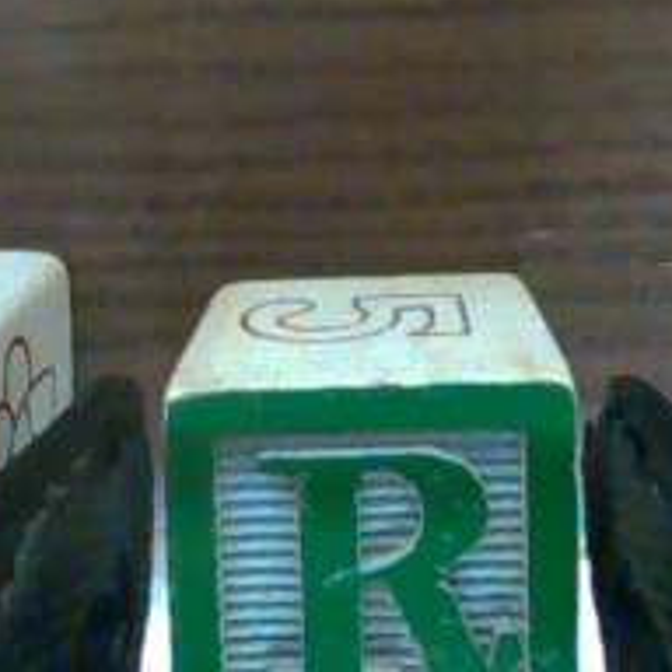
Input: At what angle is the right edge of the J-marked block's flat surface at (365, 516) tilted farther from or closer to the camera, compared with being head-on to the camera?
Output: Farther from the camera by 4 degrees
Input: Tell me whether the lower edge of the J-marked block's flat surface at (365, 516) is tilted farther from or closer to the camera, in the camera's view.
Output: Farther from the camera
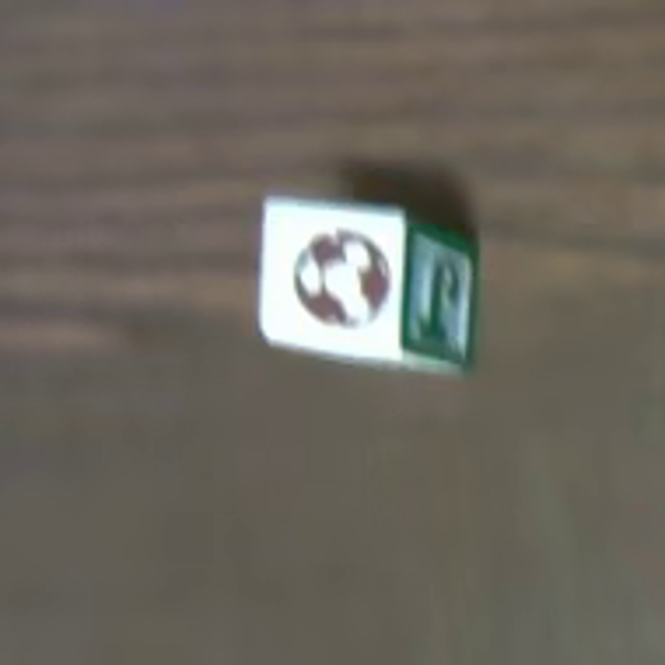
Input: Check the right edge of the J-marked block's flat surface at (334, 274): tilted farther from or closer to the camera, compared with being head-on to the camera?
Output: Closer to the camera
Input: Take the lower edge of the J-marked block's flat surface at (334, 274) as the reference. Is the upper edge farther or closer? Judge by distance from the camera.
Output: Farther
